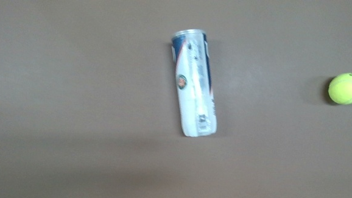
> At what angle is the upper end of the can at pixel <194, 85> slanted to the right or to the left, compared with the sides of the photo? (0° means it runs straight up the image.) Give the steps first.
Ends: upper <187, 29>; lower <201, 136>
Result: left by 8 degrees
